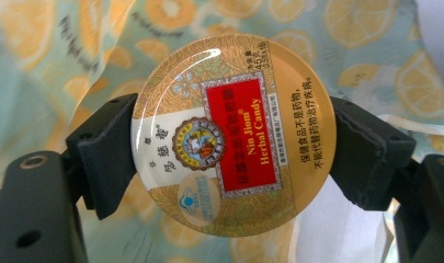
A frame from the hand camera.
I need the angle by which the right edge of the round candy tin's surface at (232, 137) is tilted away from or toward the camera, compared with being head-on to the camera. 5° away
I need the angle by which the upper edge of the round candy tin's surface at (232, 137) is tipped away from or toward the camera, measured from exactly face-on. 8° toward
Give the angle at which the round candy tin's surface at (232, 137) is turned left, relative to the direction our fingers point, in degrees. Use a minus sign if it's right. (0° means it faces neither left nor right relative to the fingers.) 1
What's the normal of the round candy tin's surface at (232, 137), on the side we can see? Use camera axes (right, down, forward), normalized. x=0.03, y=0.12, z=-0.99
